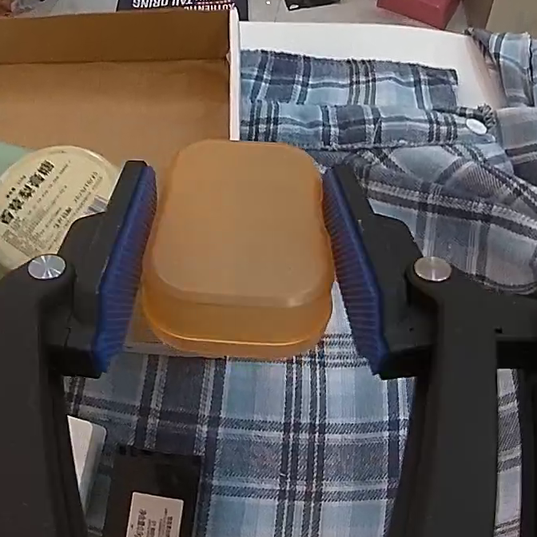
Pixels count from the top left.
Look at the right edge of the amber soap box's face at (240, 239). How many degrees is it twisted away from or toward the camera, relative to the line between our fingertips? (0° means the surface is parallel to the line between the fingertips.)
Toward by 1°
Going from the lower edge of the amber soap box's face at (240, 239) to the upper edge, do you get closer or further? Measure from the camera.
Further
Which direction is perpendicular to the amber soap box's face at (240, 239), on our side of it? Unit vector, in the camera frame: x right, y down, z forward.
x=0.03, y=-0.56, z=-0.83
